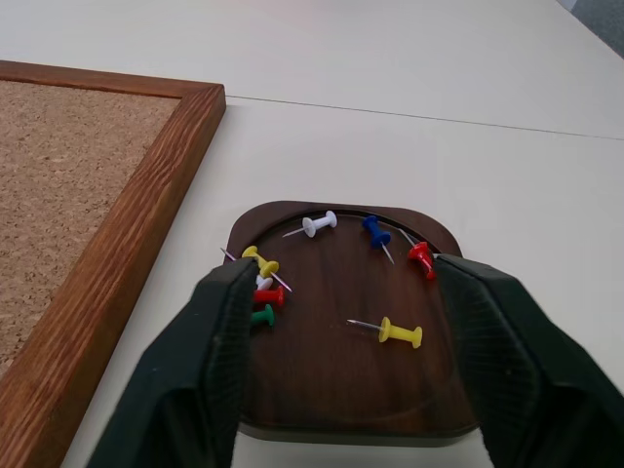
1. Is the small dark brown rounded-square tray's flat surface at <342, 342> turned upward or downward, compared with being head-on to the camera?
Upward
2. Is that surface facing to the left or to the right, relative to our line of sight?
To the right
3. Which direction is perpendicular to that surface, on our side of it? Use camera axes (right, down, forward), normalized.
x=0.08, y=-0.68, z=-0.73
